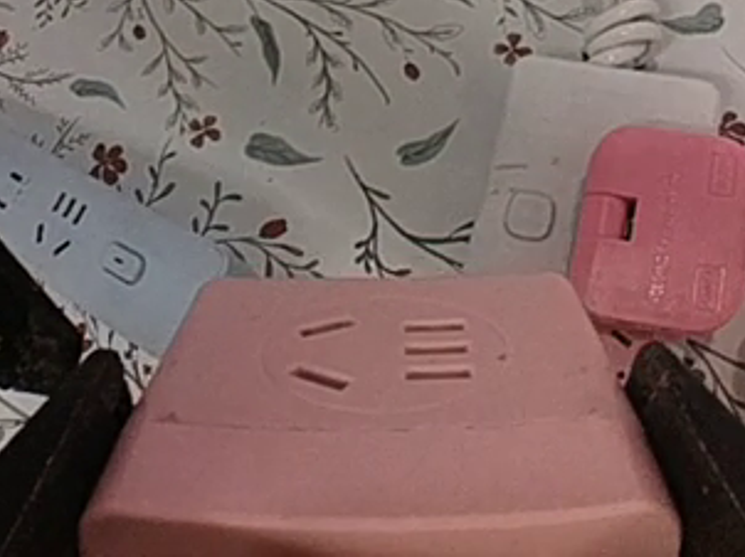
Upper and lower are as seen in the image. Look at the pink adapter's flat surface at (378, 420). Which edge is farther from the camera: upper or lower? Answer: The upper edge
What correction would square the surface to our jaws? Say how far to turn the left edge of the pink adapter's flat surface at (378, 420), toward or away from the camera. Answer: 0°
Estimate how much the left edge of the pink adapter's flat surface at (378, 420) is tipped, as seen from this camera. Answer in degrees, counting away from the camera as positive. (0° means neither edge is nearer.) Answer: 1
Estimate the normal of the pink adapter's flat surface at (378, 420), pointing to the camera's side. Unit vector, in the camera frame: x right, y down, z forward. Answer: (-0.02, -0.90, -0.43)
